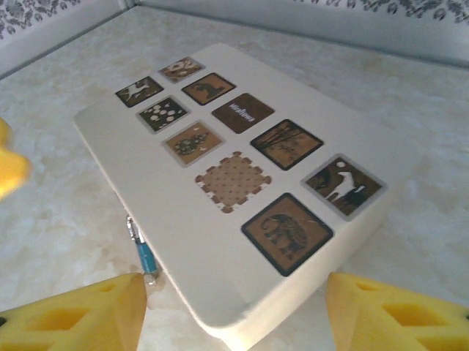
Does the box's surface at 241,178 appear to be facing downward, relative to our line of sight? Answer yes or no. no
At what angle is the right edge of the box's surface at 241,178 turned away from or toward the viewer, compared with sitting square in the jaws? toward by 8 deg
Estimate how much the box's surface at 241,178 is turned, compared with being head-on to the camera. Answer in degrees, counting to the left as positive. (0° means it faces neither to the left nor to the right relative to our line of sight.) 9
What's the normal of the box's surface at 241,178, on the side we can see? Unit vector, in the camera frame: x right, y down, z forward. (-0.15, -0.62, -0.77)
